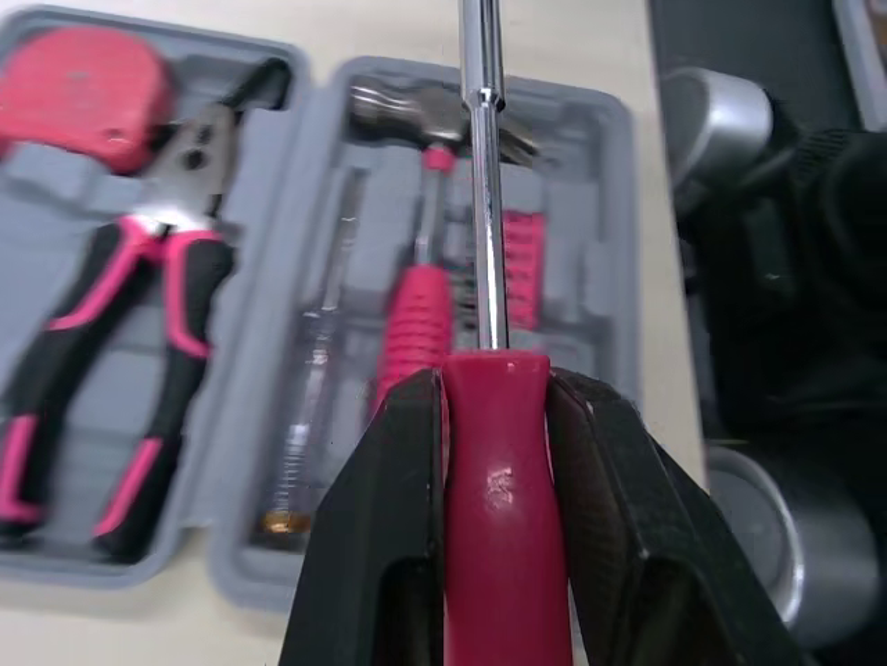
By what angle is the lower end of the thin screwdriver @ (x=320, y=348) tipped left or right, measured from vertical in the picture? left by 11 deg
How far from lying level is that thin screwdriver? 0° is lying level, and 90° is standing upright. 1 deg
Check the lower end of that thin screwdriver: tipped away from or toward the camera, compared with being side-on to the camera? toward
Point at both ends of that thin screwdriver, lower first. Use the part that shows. (x=284, y=535) and (x=356, y=168)
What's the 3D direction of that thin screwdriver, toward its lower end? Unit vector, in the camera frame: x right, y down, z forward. [-0.10, 0.92, -0.38]
